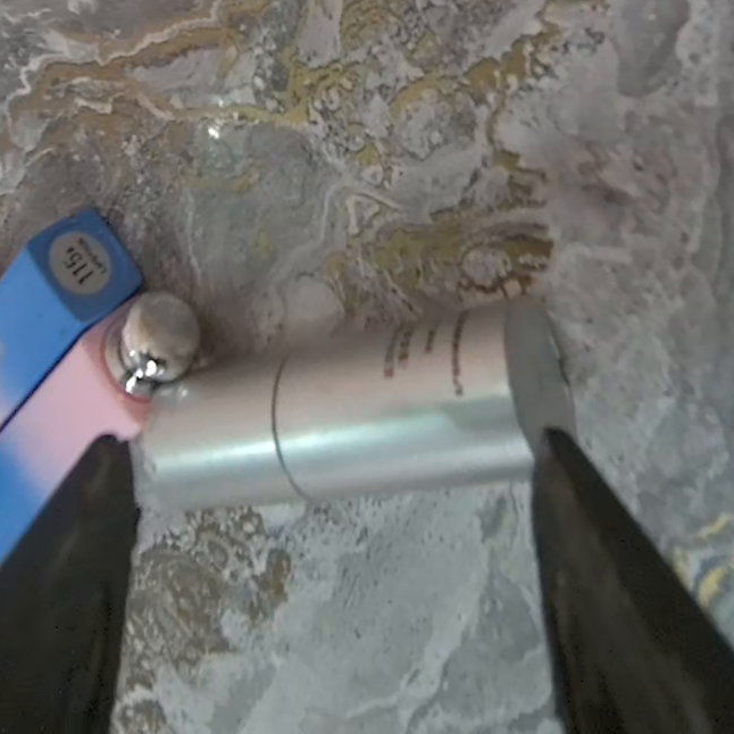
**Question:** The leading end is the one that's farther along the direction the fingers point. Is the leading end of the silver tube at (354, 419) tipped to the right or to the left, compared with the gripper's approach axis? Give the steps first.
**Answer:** Ends: left (135, 449); right (568, 389)
Axis, right to left (right, down, forward): x=-0.85, y=0.13, z=0.51
Fingers: x=-0.02, y=-0.74, z=0.67
Result: to the left

